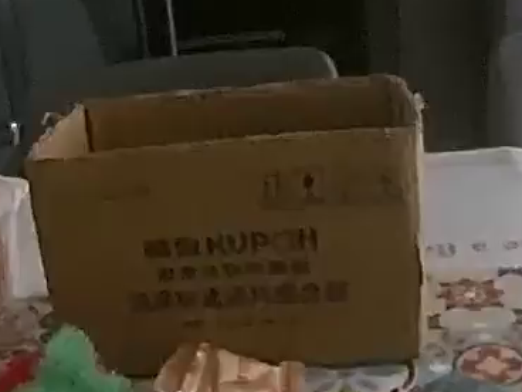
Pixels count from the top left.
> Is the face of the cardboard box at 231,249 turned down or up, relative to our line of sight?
Down
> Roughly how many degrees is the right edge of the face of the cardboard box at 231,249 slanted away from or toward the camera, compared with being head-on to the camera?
5 degrees toward
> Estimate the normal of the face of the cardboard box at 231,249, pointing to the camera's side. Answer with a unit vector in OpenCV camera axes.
x=-0.04, y=0.35, z=-0.94
